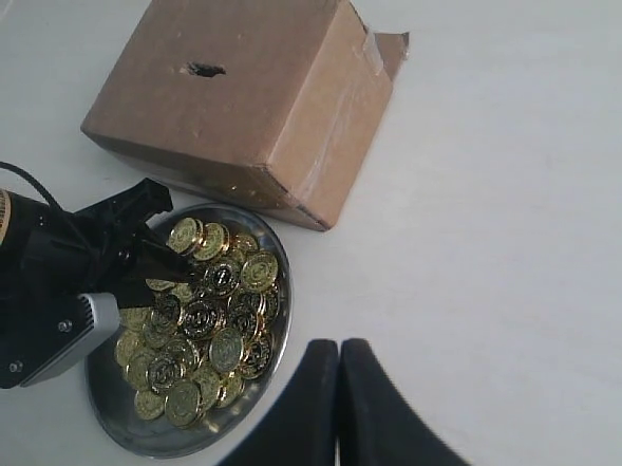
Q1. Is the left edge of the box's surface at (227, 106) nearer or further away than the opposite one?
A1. further away

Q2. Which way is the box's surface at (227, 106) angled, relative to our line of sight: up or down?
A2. up

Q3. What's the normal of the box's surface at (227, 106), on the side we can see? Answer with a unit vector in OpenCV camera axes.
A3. [-0.45, -0.38, -0.81]

